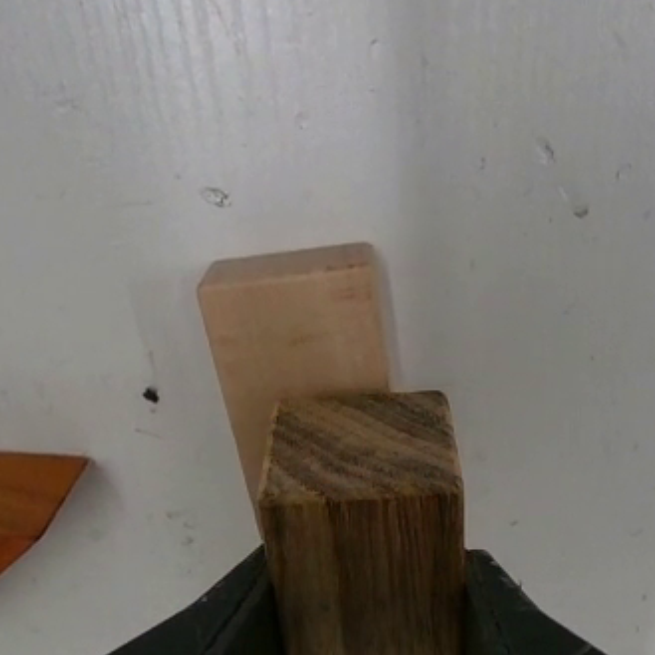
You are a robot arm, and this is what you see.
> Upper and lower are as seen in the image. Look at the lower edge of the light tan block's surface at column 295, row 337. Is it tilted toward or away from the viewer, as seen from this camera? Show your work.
Normal (right, down, forward): x=-0.05, y=0.36, z=-0.93
Result: away
